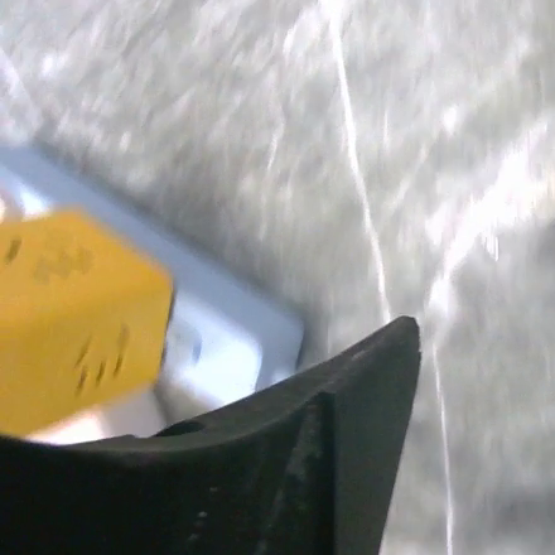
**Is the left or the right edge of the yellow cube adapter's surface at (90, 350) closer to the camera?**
left

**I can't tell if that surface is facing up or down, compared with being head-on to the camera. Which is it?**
down

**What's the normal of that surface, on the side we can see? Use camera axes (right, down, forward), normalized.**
x=0.69, y=0.49, z=-0.54

